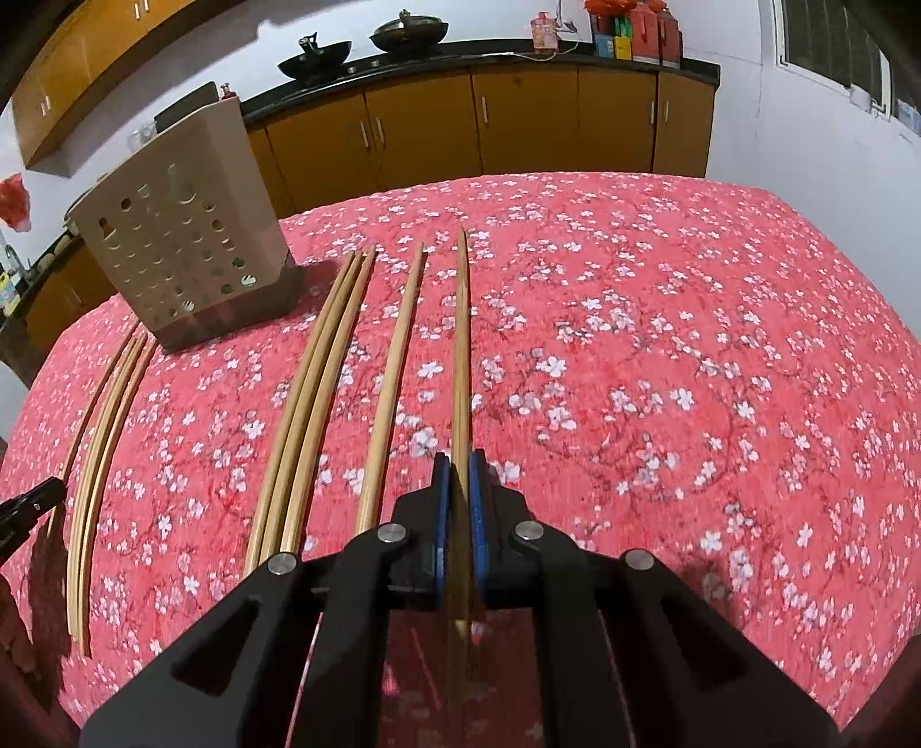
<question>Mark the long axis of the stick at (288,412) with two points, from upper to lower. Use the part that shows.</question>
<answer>(351,251) and (249,578)</answer>
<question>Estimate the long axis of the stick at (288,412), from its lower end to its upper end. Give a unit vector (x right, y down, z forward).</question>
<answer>[0.01, -0.78, 0.63]</answer>
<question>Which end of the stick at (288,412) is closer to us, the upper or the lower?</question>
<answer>Lower.</answer>
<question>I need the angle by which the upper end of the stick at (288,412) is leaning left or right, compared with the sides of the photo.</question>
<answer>17 degrees right.</answer>
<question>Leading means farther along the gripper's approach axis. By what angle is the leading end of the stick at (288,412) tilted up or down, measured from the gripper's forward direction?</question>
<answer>36 degrees up.</answer>
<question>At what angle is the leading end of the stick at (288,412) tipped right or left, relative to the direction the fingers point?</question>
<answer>1 degree right.</answer>
